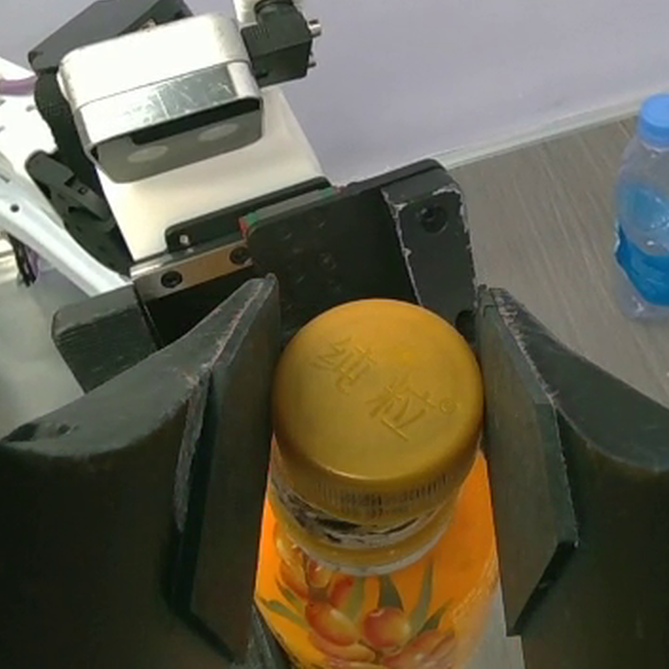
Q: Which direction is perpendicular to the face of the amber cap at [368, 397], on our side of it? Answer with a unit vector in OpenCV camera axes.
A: x=-0.08, y=-0.53, z=-0.85
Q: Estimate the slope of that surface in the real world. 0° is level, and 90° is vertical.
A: 11°
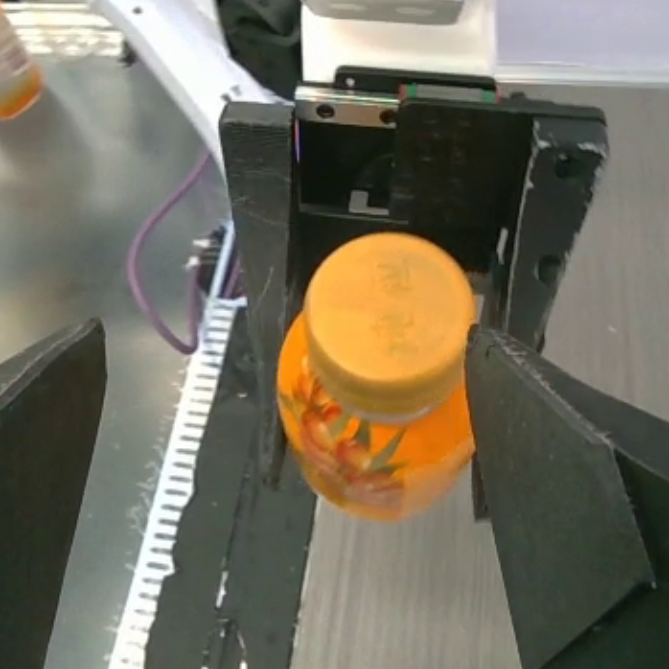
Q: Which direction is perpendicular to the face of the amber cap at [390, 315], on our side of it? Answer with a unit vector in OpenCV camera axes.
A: x=-0.01, y=-0.32, z=-0.95
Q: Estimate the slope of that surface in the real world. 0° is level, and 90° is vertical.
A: 8°
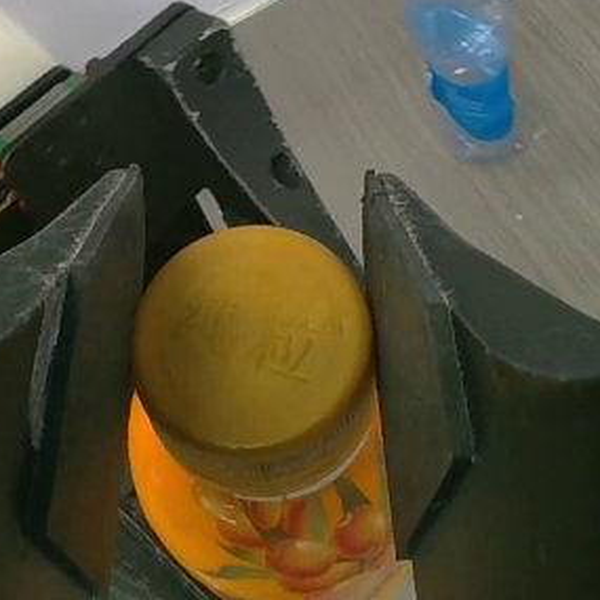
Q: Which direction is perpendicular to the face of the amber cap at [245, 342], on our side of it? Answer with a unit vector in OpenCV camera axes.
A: x=-0.07, y=-0.34, z=-0.94
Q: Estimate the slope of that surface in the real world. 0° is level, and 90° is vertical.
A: 13°
